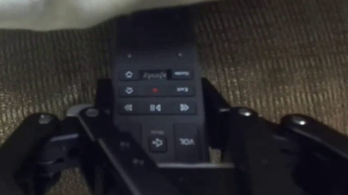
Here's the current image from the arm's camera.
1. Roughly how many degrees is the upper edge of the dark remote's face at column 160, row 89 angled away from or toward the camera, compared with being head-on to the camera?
21 degrees away from the camera.
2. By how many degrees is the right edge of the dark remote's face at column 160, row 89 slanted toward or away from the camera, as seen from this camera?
5 degrees away from the camera.
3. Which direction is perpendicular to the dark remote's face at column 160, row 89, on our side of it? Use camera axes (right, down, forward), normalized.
(0.11, -0.33, -0.94)
